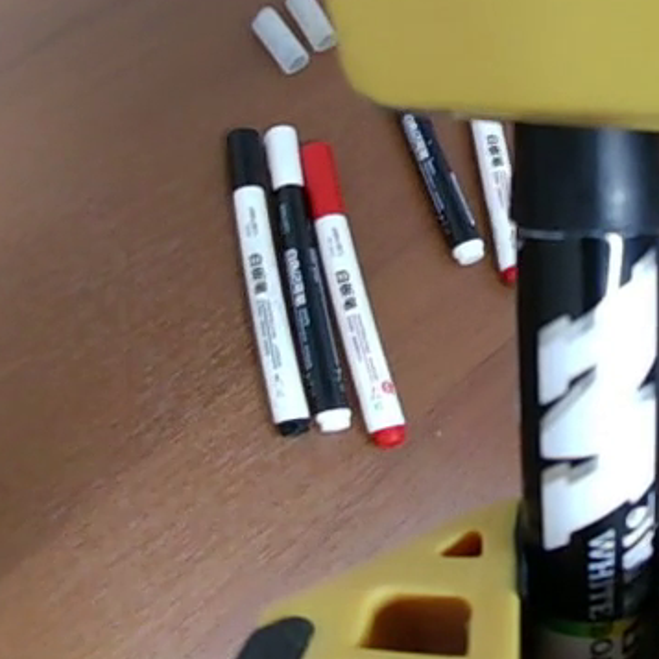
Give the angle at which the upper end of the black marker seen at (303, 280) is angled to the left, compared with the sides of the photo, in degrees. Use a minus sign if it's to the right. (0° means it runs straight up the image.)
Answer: 10
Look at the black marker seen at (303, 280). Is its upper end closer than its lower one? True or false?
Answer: false
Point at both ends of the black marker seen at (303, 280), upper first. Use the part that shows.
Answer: (280, 126) and (335, 431)
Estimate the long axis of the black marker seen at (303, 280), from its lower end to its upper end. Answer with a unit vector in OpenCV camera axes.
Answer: [-0.18, -0.95, 0.27]
